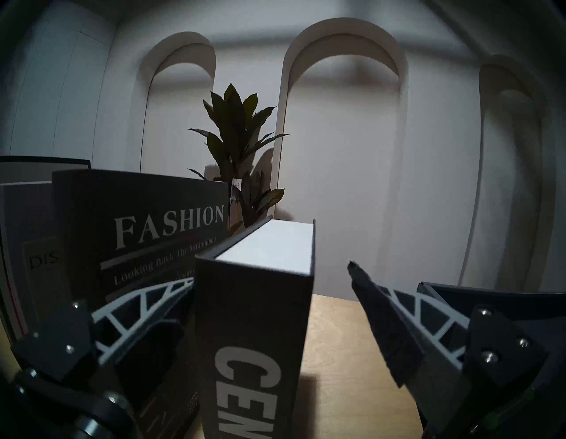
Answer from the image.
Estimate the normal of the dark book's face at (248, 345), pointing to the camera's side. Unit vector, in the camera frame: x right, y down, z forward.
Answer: x=-0.15, y=0.13, z=-0.98
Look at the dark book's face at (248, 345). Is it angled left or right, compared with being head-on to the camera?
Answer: Left.
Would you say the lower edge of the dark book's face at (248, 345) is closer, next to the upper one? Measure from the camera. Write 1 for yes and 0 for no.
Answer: 0
